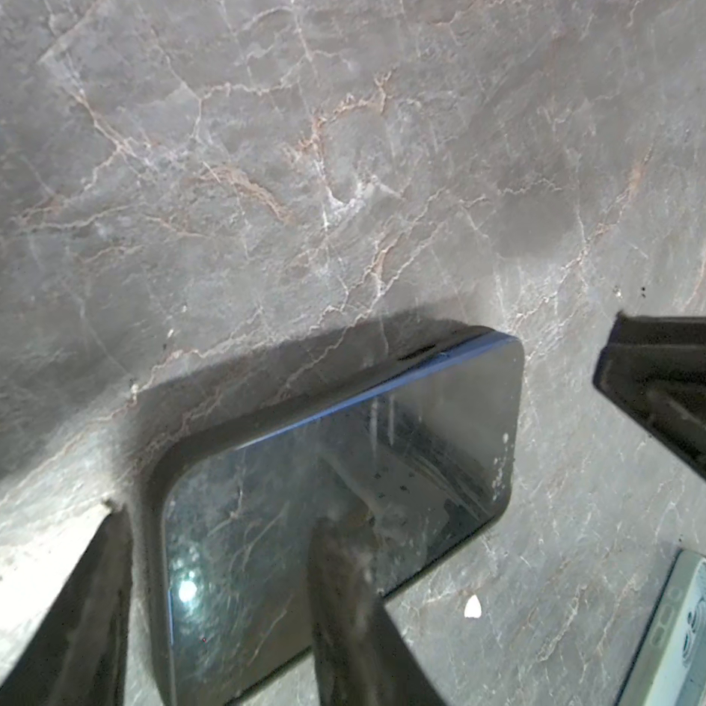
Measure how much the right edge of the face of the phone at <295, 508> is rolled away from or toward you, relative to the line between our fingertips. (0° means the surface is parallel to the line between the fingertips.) 29 degrees away
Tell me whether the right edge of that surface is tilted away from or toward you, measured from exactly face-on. away
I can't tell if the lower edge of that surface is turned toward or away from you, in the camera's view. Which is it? away
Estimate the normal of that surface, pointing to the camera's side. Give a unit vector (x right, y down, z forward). x=0.69, y=0.27, z=-0.67
